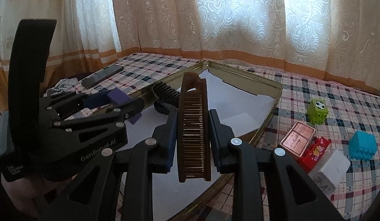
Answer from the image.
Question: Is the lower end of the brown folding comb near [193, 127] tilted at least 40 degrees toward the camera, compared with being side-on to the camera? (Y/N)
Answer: N

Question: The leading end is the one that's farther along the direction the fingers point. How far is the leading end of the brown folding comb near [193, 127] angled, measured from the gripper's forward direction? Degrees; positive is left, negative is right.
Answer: 0

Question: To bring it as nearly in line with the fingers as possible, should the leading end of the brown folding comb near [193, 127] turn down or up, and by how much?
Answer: turn it down by 35 degrees

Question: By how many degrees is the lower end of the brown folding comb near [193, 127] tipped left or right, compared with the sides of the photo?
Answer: 0 degrees

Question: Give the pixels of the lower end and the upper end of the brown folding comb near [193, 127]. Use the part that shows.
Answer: [193, 182] and [193, 72]

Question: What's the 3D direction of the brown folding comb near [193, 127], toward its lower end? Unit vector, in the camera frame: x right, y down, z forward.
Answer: x=-0.01, y=0.89, z=-0.45

